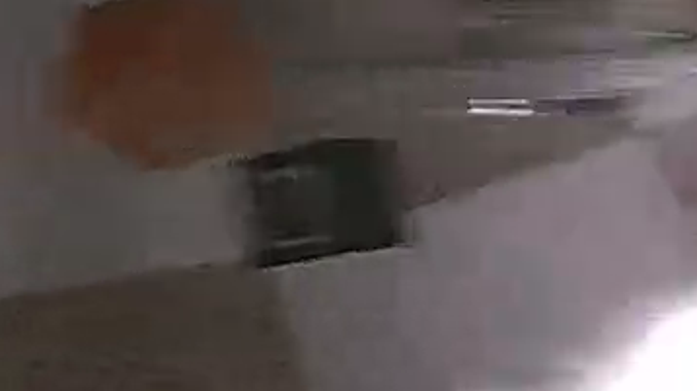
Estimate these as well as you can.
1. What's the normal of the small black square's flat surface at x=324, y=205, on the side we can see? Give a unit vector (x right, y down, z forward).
x=0.08, y=0.16, z=-0.98
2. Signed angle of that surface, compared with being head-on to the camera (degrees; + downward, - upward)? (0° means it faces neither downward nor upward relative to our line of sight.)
10
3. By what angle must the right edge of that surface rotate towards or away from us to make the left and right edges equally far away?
Turn it towards us by 4 degrees.
